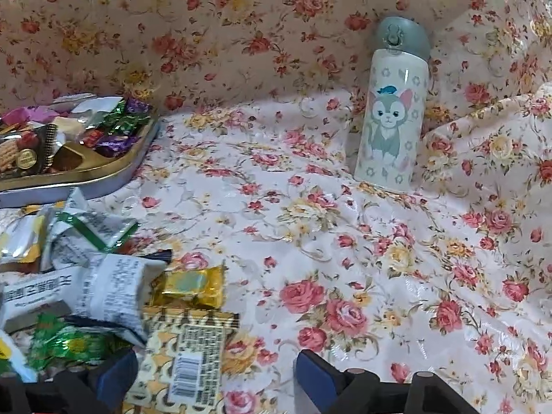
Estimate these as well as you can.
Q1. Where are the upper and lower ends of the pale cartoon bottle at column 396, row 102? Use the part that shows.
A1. column 405, row 18 and column 378, row 186

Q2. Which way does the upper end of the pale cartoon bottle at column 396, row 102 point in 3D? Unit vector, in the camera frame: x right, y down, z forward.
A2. x=0.18, y=-0.94, z=-0.30

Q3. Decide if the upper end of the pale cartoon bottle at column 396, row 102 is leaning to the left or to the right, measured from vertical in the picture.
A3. right

